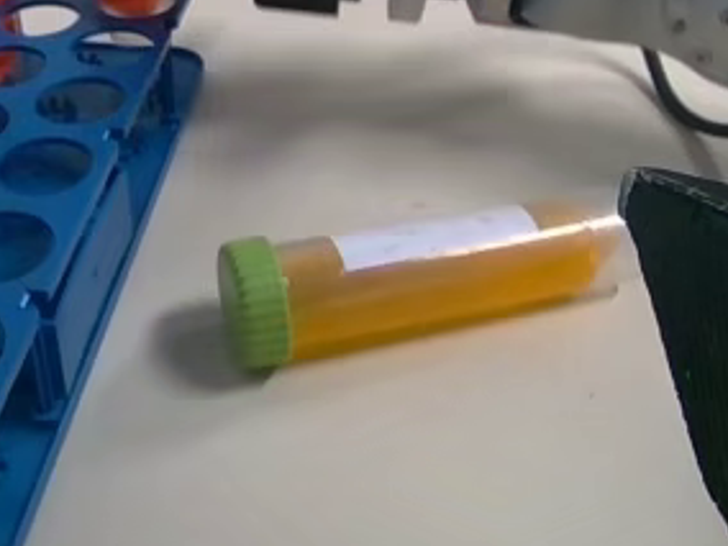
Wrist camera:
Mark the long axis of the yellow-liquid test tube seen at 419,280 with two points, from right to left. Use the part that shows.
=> 628,240 and 224,318
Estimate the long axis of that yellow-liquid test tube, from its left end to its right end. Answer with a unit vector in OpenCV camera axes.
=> (0.92, -0.19, 0.34)
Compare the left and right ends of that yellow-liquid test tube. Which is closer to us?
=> left
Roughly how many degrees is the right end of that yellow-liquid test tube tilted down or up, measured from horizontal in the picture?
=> up by 11°
